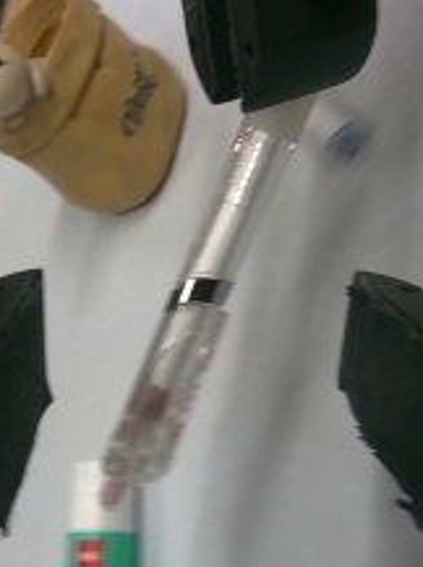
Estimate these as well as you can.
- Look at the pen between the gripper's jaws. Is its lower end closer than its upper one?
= No.
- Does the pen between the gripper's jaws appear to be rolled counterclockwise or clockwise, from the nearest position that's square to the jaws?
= Clockwise.
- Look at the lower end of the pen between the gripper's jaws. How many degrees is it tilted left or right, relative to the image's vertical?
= 21 degrees left.
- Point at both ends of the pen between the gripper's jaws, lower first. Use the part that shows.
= <119, 510> and <282, 86>
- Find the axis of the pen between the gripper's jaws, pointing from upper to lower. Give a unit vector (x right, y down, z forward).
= x=-0.35, y=0.91, z=0.22
